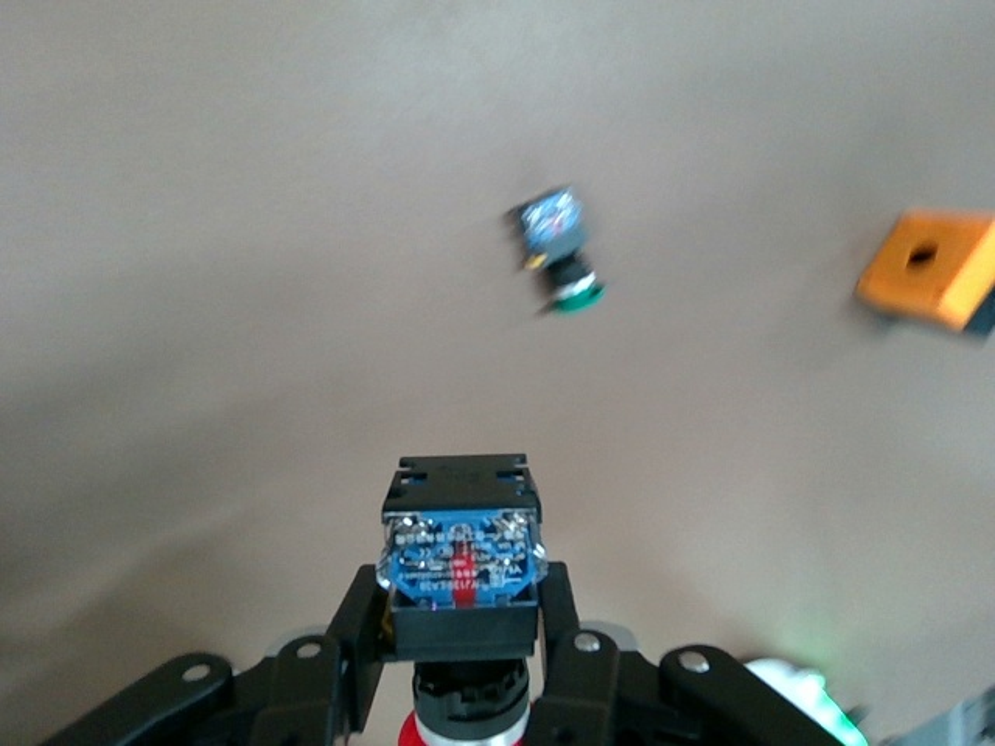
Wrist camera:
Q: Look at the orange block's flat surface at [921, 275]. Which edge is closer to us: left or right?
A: Right.
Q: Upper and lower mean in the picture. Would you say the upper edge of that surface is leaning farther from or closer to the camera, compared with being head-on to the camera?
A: Farther.
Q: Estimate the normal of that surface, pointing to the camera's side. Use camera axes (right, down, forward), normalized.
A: (-0.83, -0.41, -0.37)
